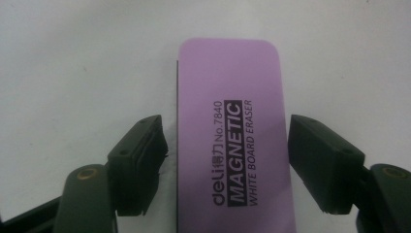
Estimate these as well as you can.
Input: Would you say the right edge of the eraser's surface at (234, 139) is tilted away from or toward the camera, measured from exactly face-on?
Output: Away.
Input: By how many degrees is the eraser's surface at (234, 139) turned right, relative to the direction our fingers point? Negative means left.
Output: 6
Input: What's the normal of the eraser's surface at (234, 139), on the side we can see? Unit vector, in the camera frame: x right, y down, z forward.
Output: x=0.09, y=-0.20, z=-0.97
